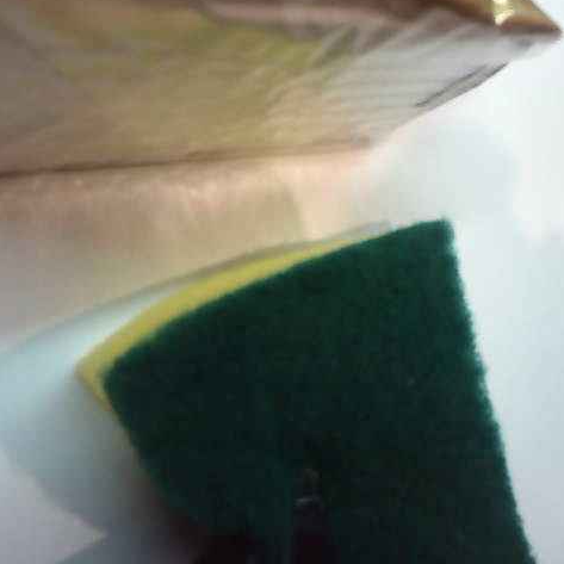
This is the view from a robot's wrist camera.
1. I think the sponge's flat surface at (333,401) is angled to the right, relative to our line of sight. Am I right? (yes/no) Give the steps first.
Normal (right, down, forward): (0.32, -0.07, -0.94)
Result: Yes
